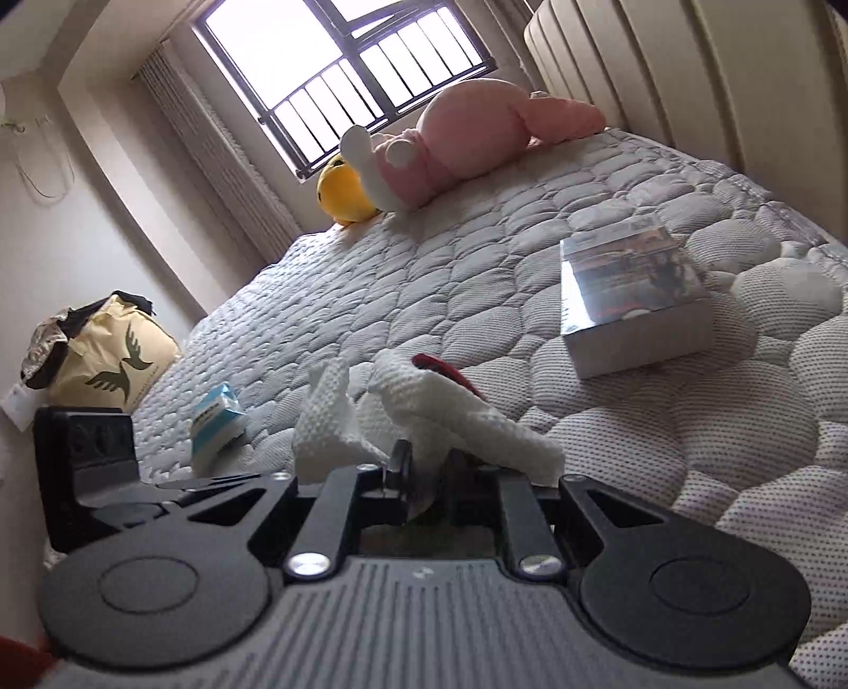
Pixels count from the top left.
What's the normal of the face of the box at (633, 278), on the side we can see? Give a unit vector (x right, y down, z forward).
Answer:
x=-0.49, y=-0.76, z=-0.43
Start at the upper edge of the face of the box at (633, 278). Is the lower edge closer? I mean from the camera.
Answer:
yes
